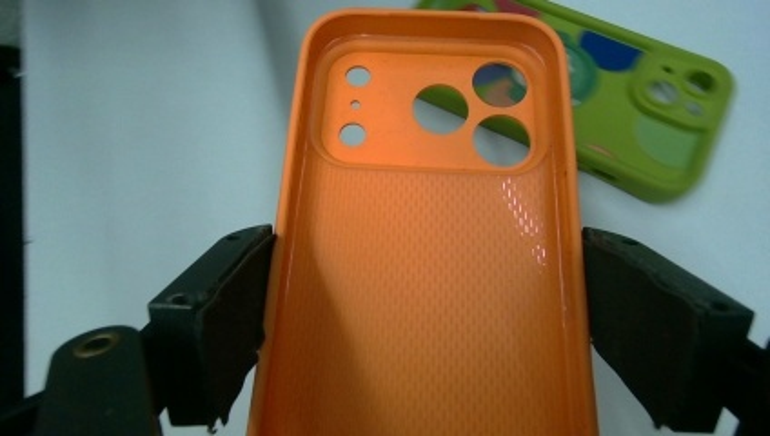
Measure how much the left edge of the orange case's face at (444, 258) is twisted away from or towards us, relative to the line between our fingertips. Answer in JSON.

{"direction": "away", "degrees": 1}

